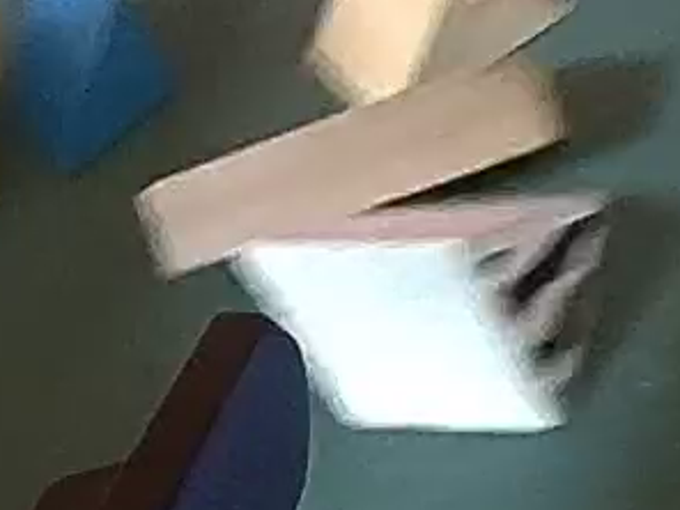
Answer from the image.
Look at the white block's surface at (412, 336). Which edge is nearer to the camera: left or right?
Right
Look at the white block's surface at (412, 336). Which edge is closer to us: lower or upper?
Upper
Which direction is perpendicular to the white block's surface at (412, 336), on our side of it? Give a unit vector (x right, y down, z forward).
[-0.29, 0.76, -0.59]
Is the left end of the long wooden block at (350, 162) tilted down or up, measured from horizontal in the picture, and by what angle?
Down by 19 degrees
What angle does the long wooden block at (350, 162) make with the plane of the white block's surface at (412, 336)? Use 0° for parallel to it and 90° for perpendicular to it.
24 degrees
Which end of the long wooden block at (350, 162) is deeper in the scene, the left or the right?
Left
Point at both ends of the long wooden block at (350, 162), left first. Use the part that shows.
(145, 231) and (556, 92)
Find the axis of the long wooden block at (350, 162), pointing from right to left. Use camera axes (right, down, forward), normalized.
[-0.93, 0.32, 0.18]
